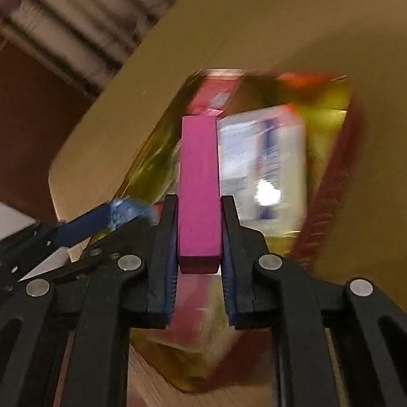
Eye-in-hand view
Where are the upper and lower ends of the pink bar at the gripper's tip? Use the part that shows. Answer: 201,115 and 199,273
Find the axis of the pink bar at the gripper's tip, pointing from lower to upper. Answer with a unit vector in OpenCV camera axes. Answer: x=0.01, y=-0.89, z=0.46
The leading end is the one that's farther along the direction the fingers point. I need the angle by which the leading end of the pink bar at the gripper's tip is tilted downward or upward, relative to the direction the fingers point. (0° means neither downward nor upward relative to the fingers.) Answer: Up by 33 degrees
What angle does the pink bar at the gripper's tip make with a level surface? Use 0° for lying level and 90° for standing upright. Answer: 0 degrees
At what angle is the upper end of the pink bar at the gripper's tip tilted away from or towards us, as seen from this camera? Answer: Away by 32 degrees
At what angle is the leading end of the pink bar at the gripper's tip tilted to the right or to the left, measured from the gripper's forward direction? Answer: Right by 1 degree
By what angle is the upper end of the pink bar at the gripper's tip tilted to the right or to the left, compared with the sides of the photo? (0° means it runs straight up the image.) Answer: Right by 1 degree
